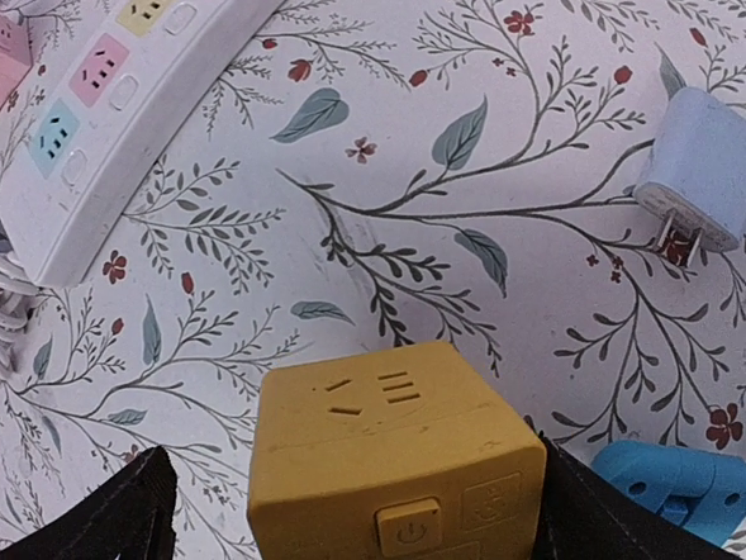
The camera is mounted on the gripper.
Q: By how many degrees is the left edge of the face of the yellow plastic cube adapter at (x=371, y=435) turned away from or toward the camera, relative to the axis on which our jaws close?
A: 8 deg away
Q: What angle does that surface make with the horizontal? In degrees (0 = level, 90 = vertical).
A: 73 deg
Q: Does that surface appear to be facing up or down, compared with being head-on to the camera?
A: up
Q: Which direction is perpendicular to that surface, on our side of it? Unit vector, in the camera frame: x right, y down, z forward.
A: (-0.15, -0.97, -0.20)
